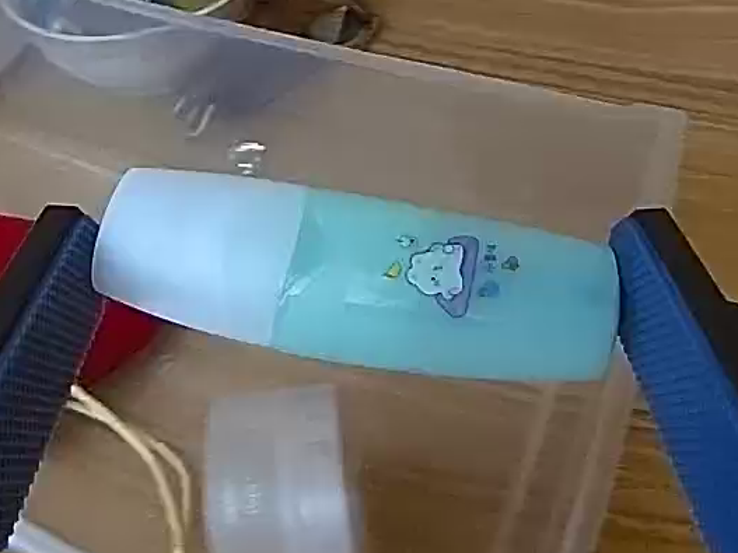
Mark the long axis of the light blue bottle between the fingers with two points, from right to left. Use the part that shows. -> <617, 321> and <100, 227>
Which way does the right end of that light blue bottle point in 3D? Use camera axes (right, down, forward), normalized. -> [0.98, 0.18, -0.01]
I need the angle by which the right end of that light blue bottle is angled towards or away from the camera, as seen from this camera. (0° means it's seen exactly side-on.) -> 1 degree towards the camera
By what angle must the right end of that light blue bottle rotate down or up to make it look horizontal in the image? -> turn it 10 degrees up
